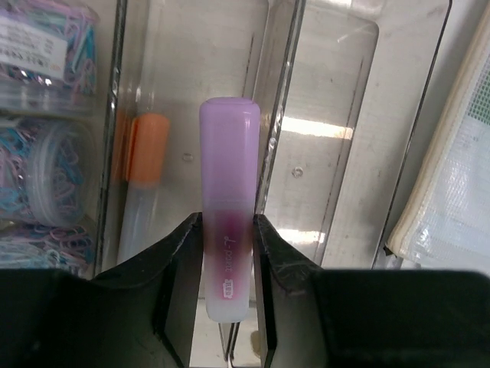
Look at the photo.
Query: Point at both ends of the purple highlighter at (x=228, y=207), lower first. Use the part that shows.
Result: (x=228, y=323) and (x=229, y=97)
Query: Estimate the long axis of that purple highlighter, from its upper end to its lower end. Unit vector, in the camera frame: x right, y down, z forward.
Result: x=-0.03, y=0.90, z=0.43
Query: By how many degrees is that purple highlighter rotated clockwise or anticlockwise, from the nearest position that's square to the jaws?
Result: clockwise by 2°
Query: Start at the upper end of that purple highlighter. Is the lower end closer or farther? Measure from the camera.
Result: farther
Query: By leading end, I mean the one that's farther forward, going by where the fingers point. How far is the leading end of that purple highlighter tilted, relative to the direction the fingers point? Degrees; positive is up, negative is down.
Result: 65
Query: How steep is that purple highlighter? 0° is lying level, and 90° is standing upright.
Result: 12°
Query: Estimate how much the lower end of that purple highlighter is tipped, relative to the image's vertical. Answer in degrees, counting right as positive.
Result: 0
